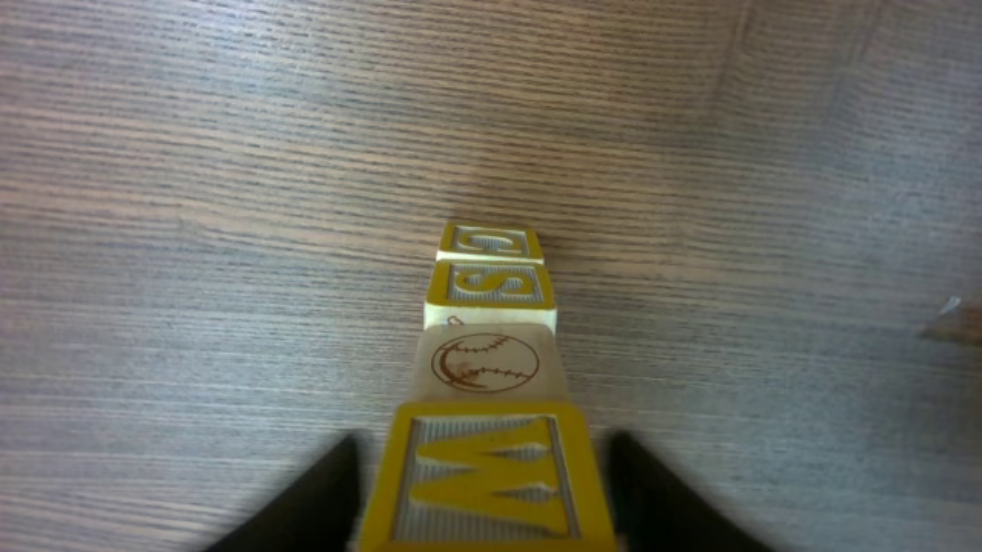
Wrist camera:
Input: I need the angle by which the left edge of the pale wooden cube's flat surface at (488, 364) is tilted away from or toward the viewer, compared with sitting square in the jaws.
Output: 1 degree toward
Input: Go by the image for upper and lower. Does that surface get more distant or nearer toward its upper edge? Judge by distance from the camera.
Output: more distant
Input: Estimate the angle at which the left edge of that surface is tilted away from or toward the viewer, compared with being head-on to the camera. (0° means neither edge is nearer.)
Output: 2 degrees toward
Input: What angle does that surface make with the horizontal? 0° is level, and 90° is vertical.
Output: 87 degrees
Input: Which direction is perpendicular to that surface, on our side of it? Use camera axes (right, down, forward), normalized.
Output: x=0.03, y=-0.91, z=-0.42
